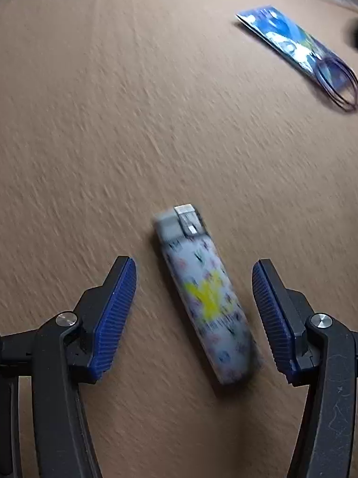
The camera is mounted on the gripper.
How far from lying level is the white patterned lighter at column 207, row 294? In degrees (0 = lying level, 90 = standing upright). 2 deg
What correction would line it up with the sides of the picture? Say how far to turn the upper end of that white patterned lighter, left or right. turn it right by 22 deg
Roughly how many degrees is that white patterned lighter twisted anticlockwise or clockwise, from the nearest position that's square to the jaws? anticlockwise by 25 deg
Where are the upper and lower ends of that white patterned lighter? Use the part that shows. column 173, row 207 and column 242, row 379
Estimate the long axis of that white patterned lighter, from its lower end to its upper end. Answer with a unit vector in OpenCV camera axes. (-0.34, -0.92, 0.18)
